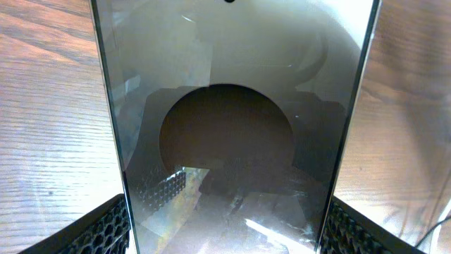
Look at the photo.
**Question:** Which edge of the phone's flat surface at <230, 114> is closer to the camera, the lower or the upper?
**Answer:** Upper.

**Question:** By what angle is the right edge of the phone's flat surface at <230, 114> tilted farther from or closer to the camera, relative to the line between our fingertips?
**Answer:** 1° closer.

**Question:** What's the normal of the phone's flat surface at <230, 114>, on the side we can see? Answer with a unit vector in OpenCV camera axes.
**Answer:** x=-0.02, y=0.34, z=-0.94

